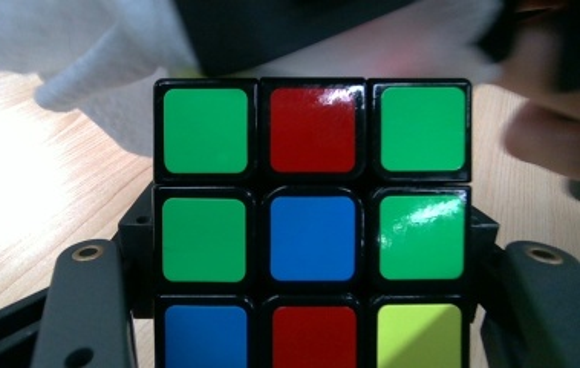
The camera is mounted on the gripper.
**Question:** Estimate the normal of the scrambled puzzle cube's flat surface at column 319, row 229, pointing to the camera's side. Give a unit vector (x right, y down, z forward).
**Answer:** x=0.07, y=0.07, z=-1.00

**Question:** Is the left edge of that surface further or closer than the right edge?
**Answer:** Closer

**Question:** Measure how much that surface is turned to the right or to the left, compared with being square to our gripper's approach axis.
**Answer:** To the left by 2 degrees

